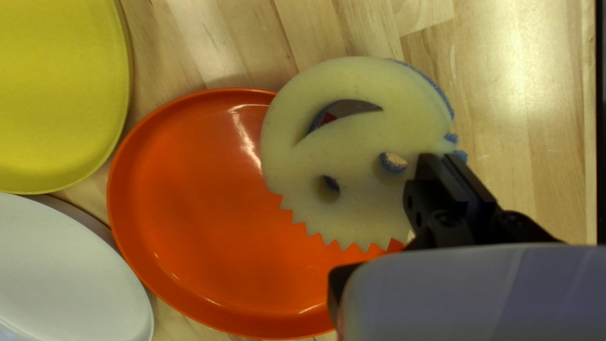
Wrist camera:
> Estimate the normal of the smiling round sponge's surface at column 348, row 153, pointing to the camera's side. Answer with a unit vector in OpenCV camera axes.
[-0.29, 0.43, -0.86]
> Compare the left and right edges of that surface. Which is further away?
Left.
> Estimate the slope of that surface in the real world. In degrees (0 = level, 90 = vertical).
11°.
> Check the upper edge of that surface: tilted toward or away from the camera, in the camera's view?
Toward.
